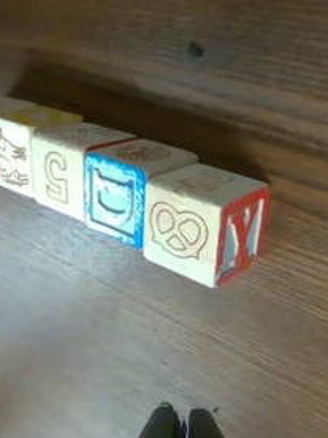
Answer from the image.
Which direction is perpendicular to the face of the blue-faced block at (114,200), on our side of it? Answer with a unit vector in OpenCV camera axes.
[-0.65, 0.28, -0.70]
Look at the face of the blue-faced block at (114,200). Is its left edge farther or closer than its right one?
Farther
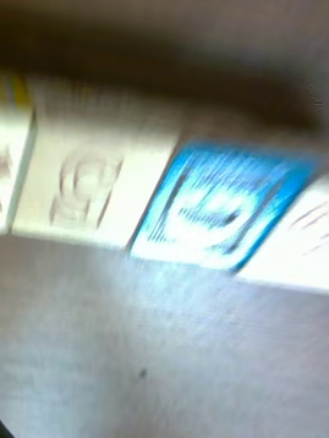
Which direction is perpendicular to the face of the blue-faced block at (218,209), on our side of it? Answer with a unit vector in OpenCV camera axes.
[0.32, 0.57, -0.75]
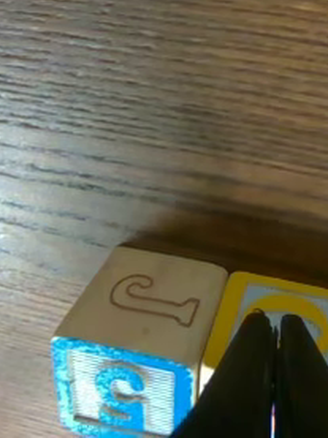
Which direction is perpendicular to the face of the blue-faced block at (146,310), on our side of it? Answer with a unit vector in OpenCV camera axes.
[-0.03, -0.79, -0.61]
